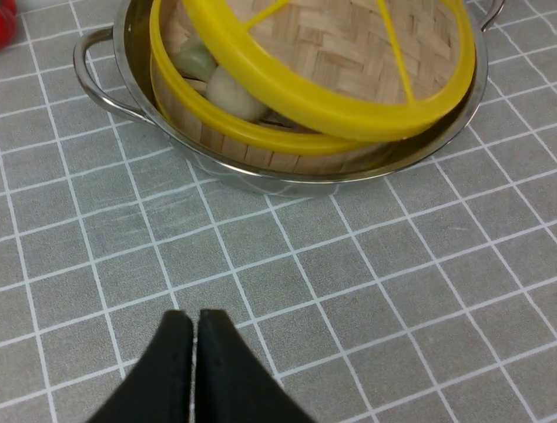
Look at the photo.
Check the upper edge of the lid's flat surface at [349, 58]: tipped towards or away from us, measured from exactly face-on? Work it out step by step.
Normal (right, down, forward): (0.43, -0.28, -0.86)
Result: Away from us.

